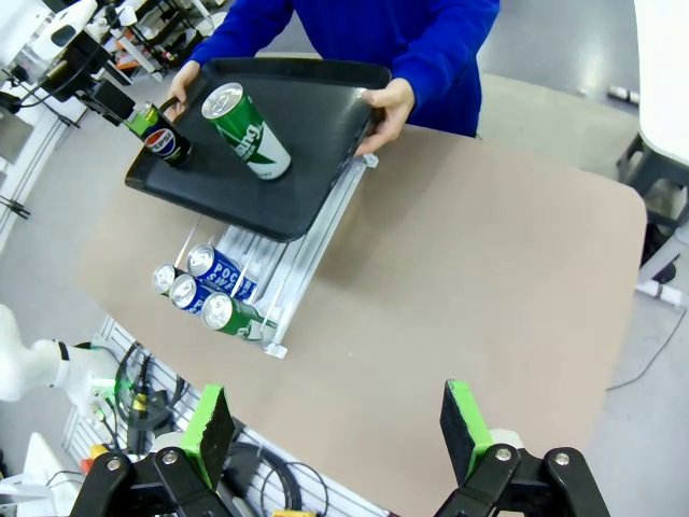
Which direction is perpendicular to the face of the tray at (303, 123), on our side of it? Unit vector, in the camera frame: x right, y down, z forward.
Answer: (-0.29, -0.36, -0.89)
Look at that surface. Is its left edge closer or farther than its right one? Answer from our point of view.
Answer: Farther.
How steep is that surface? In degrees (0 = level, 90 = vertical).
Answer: 2°.
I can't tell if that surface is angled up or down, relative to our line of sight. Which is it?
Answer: Up.
